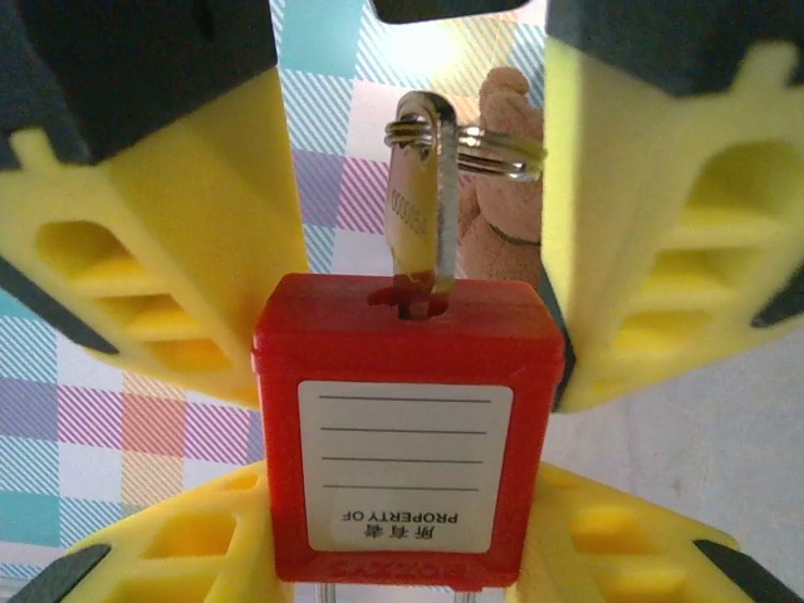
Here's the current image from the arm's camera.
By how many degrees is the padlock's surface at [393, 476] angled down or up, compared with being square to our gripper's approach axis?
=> 2 degrees up.
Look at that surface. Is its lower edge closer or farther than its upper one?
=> Farther.
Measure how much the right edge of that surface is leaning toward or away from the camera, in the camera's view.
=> 0 degrees.
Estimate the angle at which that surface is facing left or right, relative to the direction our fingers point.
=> 0 degrees.
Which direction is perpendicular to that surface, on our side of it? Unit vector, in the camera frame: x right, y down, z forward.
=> (0.02, 0.40, -0.92)
